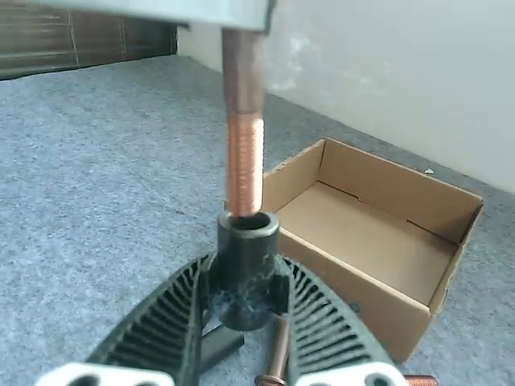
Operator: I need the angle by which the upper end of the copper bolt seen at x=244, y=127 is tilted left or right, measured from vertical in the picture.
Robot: 0°
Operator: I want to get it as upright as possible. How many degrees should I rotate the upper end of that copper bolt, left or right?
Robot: turn it 3° right
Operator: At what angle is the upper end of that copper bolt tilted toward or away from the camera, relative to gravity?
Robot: 1° away
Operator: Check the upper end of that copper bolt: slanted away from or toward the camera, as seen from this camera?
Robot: toward
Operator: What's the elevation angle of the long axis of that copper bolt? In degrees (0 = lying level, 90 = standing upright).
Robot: 87°
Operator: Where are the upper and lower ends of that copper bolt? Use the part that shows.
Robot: x=244, y=29 and x=244, y=216
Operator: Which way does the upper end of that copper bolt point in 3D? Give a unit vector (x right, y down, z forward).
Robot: (0.02, -0.83, -0.56)
